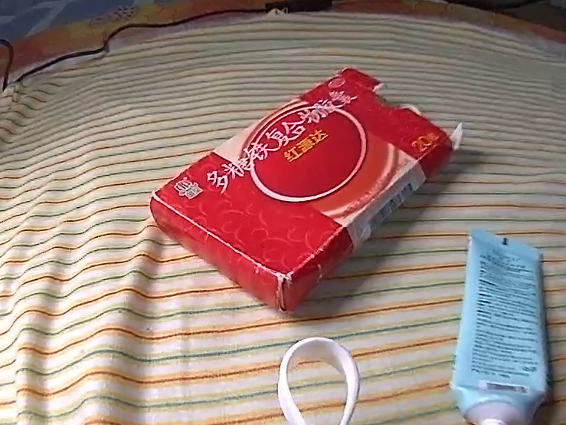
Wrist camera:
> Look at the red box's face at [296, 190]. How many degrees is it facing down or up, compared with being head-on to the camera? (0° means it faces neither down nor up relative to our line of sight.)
47 degrees up
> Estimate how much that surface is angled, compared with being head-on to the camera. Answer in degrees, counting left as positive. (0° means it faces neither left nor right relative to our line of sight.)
-3
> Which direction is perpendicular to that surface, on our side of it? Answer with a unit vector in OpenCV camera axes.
[0.02, -0.70, -0.72]
